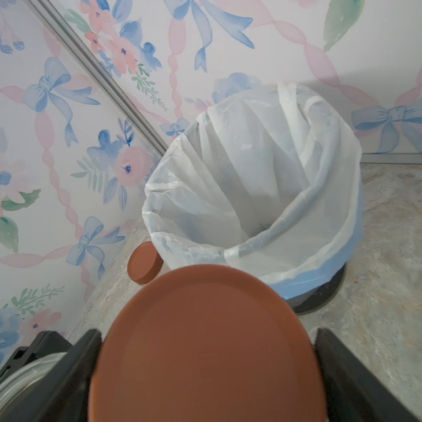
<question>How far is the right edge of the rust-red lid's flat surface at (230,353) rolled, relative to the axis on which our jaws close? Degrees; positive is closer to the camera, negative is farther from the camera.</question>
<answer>-2</answer>
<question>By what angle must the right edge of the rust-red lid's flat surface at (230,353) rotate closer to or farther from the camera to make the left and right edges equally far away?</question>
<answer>Turn it 6 deg closer to the camera</answer>
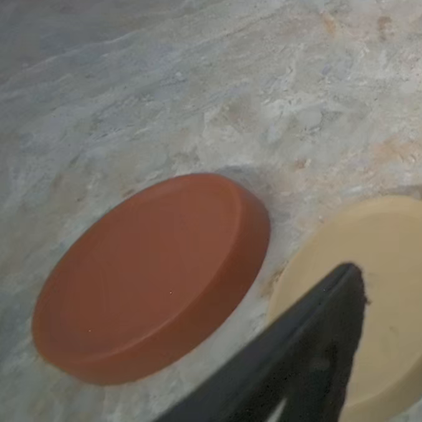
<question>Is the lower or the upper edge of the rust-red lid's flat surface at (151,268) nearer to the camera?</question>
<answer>Lower</answer>
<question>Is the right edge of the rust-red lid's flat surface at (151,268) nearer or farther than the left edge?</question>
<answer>Nearer</answer>
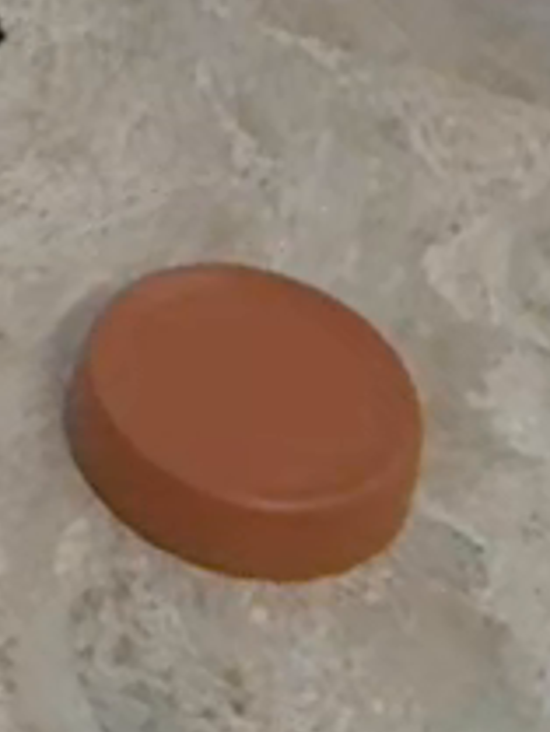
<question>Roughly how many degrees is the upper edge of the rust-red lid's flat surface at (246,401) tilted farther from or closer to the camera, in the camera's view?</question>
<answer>45 deg farther</answer>
